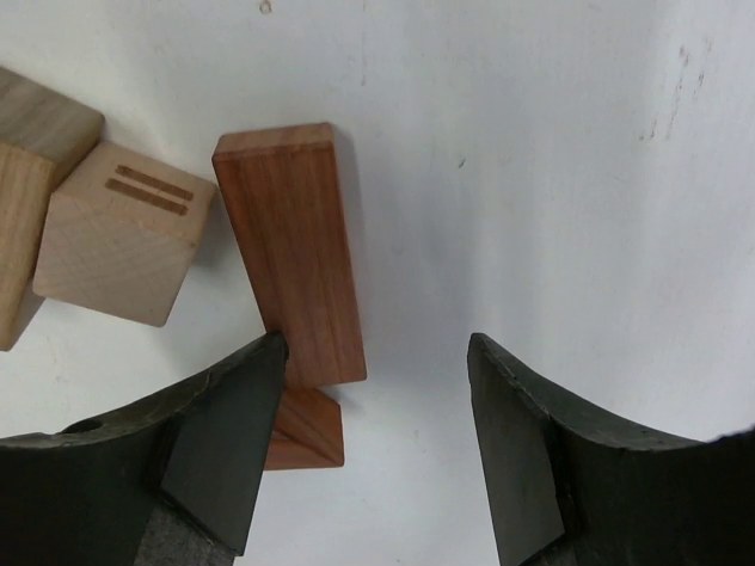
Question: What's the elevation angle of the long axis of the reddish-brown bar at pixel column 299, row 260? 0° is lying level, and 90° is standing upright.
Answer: 1 degree.

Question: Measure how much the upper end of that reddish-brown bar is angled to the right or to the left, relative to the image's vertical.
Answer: Left by 16 degrees.

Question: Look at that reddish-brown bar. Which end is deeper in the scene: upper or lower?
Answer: Lower.

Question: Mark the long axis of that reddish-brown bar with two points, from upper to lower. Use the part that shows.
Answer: column 261, row 127 and column 336, row 387

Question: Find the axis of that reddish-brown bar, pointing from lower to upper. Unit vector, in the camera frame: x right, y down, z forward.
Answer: [-0.13, -0.77, -0.62]

